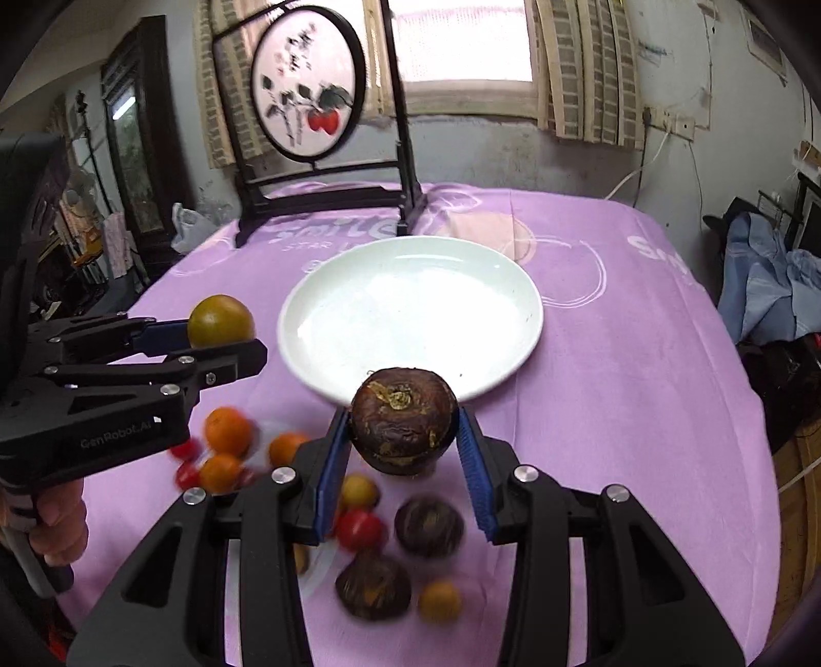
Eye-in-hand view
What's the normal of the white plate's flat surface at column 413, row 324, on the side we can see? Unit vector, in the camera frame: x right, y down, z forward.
(-0.10, -0.72, -0.69)

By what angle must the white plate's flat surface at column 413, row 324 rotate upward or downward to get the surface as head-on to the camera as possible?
Turn it downward by 48 degrees.

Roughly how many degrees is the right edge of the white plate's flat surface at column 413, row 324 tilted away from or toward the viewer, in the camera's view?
Toward the viewer by 8 degrees.

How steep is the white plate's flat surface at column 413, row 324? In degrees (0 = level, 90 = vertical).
2 degrees.

